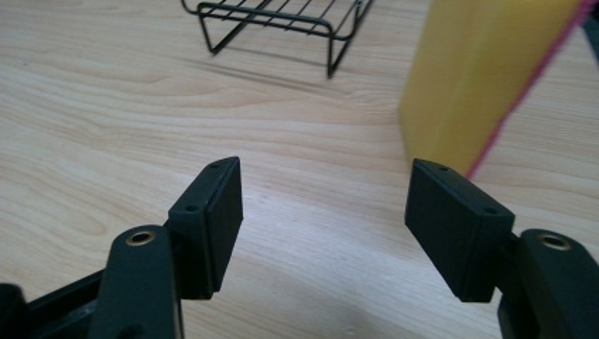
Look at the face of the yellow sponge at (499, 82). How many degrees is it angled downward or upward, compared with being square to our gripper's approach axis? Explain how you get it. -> Normal (right, down, forward): [-0.12, 0.78, -0.61]
Fingers: [-0.01, -0.31, 0.95]
Result: 34 degrees down.
